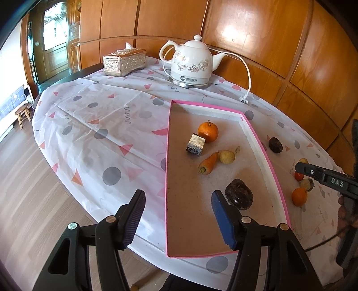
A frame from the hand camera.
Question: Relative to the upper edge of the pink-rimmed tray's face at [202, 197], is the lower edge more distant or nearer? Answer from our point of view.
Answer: nearer

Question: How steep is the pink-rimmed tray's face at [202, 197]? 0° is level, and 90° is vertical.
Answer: 1°

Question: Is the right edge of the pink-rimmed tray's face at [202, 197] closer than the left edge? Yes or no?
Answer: no

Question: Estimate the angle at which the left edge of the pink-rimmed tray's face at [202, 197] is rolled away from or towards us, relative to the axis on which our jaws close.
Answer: towards by 7°

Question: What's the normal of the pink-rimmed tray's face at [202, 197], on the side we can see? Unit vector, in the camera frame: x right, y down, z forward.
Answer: x=0.15, y=-0.68, z=-0.72

